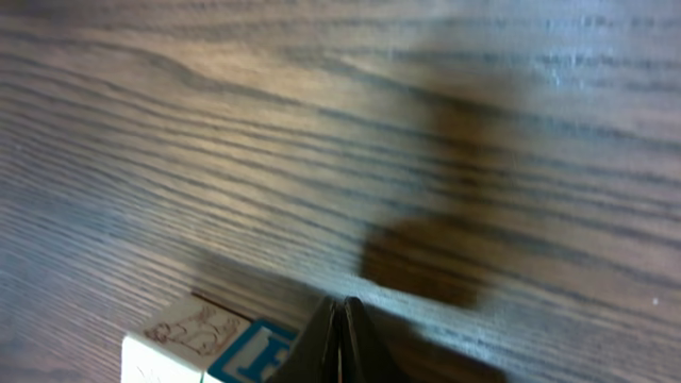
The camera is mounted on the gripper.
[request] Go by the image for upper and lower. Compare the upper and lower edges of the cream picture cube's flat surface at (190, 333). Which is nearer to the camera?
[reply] The lower edge.
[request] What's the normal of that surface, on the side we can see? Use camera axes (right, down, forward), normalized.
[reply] x=0.24, y=-0.93, z=-0.30
